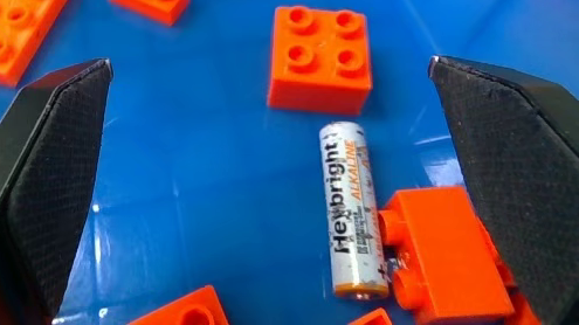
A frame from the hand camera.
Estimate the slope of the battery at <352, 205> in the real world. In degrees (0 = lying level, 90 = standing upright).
1°.
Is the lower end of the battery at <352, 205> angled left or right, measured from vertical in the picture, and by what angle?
Right by 7°.
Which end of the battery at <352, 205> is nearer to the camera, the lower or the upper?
The lower end.
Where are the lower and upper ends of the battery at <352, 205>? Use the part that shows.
<363, 298> and <341, 122>
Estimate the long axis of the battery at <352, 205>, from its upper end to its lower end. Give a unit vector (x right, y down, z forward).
x=0.02, y=0.91, z=-0.41
